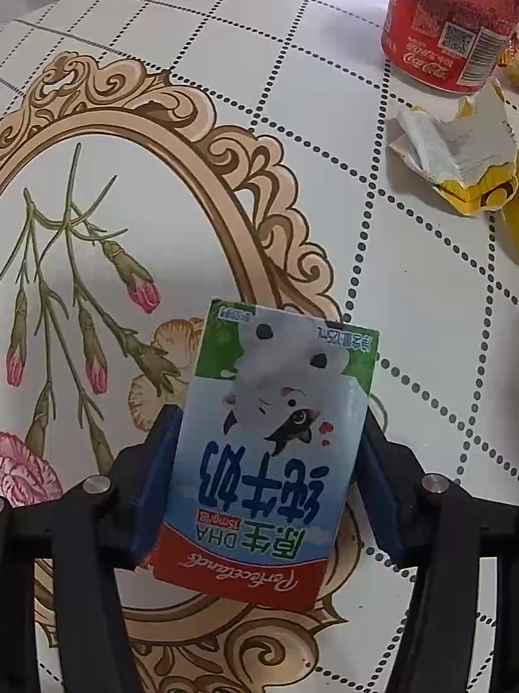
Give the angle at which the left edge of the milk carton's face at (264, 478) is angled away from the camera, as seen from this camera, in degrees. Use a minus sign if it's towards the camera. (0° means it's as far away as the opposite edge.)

-4

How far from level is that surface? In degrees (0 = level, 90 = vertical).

6°

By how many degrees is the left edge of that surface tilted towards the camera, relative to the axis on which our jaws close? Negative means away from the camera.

3

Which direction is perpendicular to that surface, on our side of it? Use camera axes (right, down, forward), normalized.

[0.06, -0.11, -0.99]

